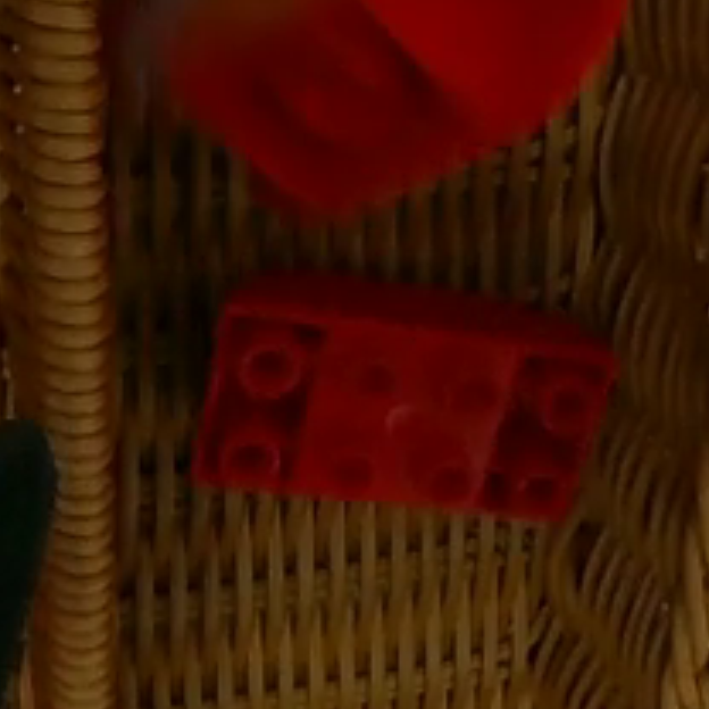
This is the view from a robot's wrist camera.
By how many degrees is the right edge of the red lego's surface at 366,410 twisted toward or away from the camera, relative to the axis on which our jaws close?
Away by 10°.

